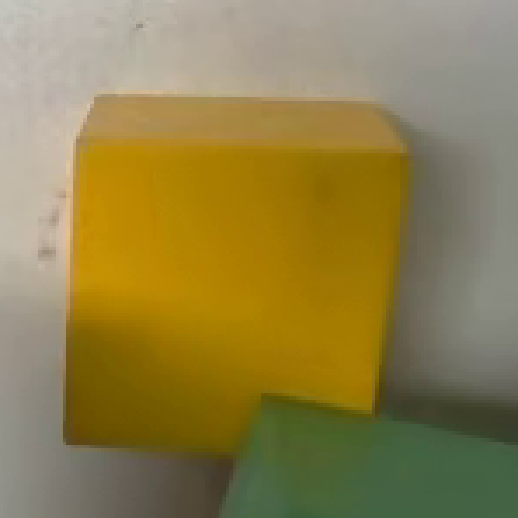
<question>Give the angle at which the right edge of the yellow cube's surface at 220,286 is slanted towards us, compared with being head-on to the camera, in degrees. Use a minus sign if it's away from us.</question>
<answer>-3</answer>
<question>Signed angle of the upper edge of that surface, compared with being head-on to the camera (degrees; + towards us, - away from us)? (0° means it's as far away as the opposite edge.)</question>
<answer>14</answer>
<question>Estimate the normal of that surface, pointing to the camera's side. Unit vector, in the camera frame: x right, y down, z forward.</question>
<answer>x=0.08, y=0.22, z=-0.97</answer>
